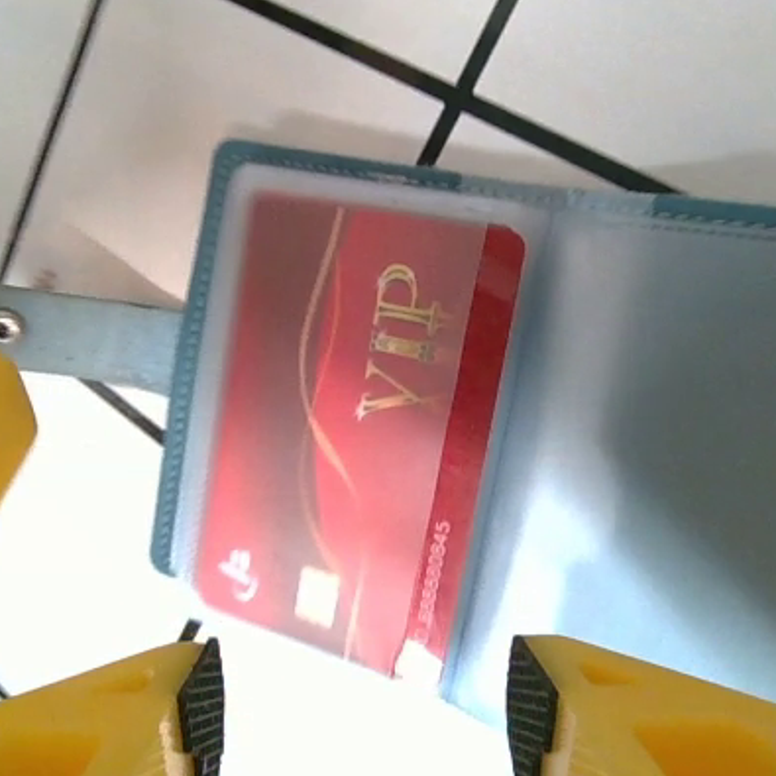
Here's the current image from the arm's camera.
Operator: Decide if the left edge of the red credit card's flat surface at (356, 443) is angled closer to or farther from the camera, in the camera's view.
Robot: Farther from the camera.
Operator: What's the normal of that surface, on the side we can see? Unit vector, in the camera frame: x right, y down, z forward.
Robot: [-0.38, 0.06, -0.92]
